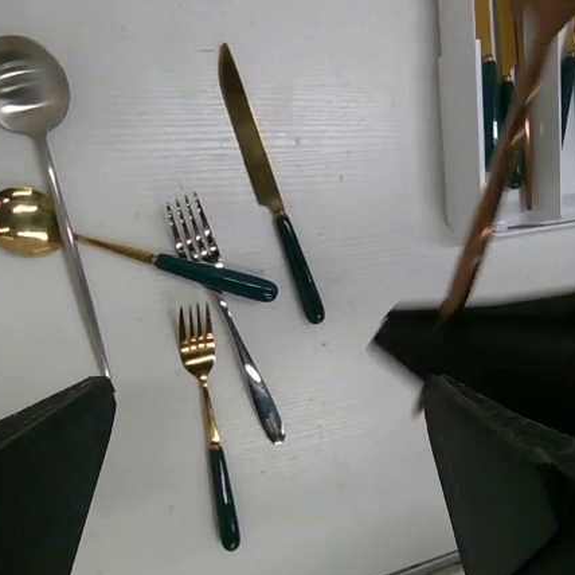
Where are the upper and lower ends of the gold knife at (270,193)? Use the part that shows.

(214,48) and (319,322)

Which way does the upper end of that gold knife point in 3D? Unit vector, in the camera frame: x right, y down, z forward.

(-0.36, -0.92, -0.15)

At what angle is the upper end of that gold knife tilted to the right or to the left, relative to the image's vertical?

Left by 21°

